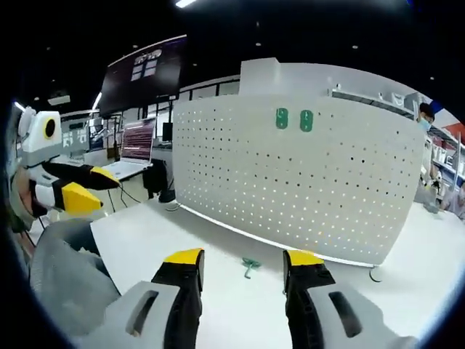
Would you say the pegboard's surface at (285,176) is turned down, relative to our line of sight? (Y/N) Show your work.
Normal (right, down, forward): x=-0.54, y=0.22, z=-0.81
Result: Y
